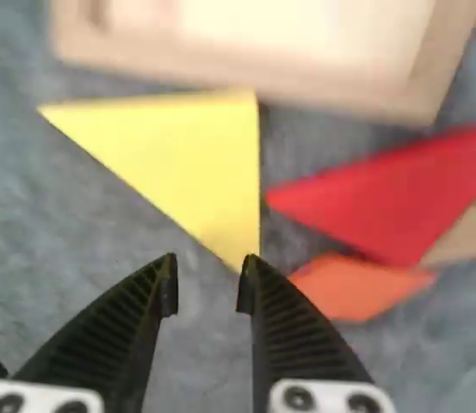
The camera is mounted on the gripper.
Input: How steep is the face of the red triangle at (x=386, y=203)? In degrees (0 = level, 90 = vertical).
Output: 3 degrees
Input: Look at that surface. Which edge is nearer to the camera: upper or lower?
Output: the upper edge
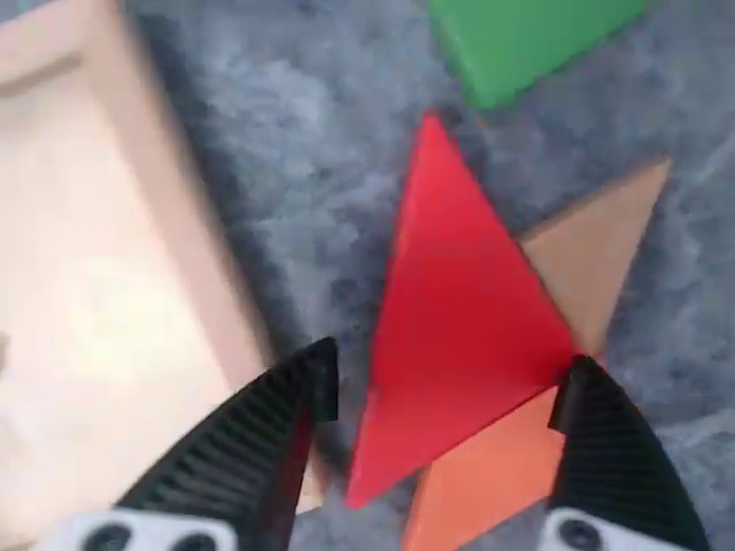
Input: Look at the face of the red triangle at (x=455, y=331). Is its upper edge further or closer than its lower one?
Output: closer
